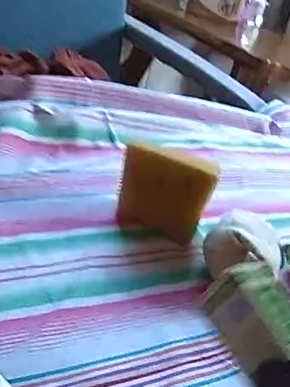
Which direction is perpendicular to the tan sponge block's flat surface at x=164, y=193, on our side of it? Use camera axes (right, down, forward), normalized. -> (-0.20, 0.29, -0.93)
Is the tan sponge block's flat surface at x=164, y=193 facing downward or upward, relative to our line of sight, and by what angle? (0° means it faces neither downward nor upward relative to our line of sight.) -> 17° down
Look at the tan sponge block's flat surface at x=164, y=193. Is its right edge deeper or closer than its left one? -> closer
